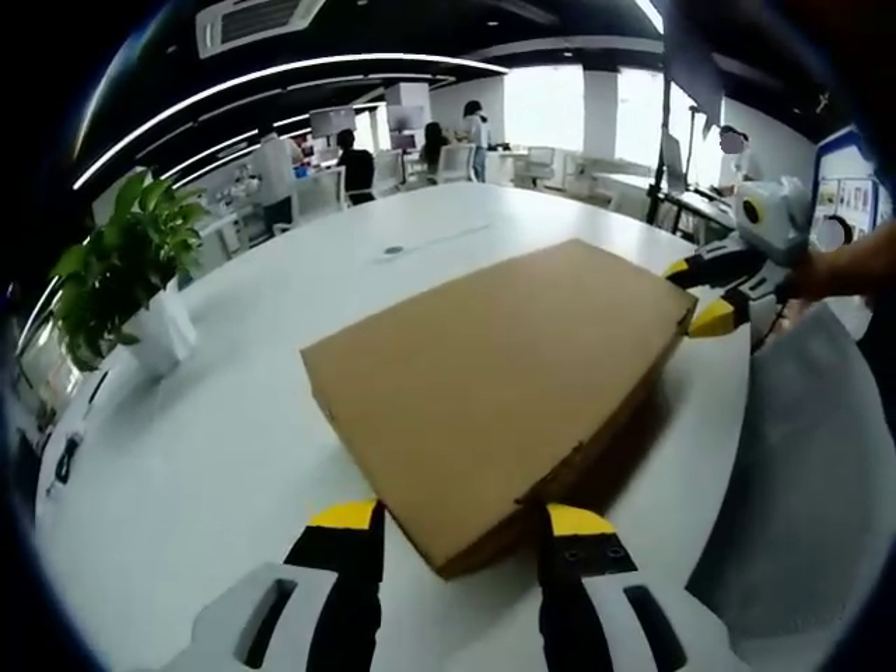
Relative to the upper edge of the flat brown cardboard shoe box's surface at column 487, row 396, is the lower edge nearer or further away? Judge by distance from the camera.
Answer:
Nearer.
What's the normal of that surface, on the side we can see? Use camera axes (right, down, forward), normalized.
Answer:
[-0.07, -0.78, -0.63]
